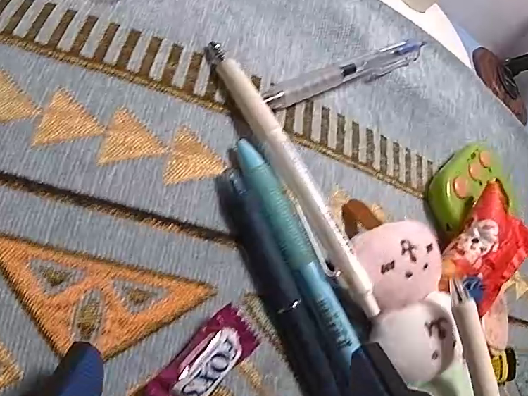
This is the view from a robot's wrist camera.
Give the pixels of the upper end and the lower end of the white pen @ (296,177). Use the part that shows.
(210,42) and (374,316)
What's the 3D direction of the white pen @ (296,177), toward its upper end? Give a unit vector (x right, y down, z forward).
x=-0.48, y=-0.84, z=0.23
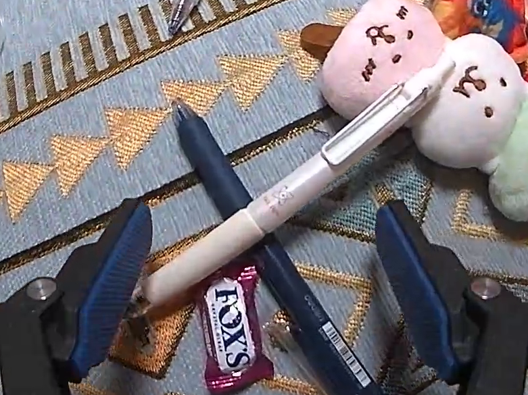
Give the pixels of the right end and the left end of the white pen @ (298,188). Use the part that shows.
(460,51) and (126,312)
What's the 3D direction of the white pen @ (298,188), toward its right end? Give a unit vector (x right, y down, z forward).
x=0.79, y=-0.61, z=-0.04
